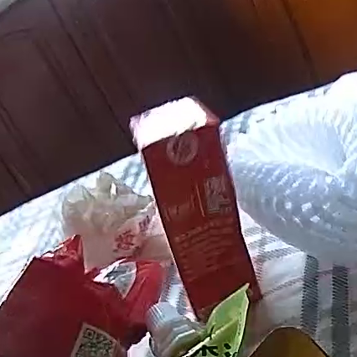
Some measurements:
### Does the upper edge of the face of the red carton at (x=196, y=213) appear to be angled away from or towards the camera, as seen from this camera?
towards

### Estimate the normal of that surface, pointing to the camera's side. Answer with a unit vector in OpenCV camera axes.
[0.14, 0.33, -0.93]

